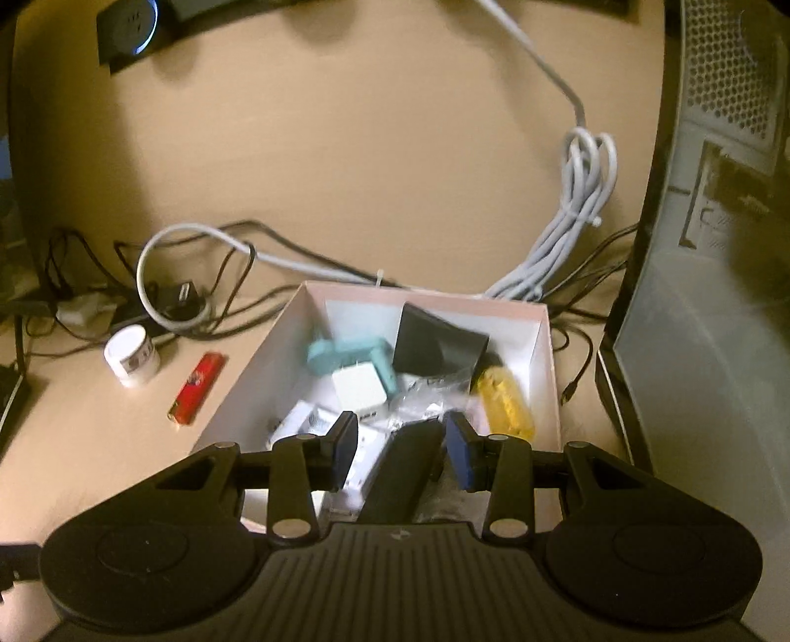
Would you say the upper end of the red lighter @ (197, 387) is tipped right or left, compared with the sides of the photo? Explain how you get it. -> Ends: upper (219, 351); lower (176, 424)
Result: right
